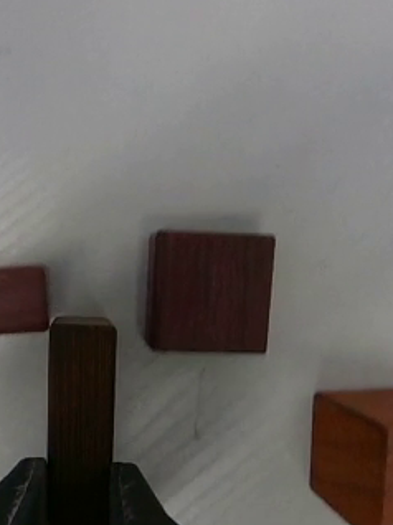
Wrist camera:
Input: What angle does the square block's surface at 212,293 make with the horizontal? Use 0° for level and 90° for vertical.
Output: 2°
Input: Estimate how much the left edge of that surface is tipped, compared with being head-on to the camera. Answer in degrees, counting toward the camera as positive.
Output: 15
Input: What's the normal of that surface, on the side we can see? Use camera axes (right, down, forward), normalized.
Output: (0.24, -0.02, -0.97)
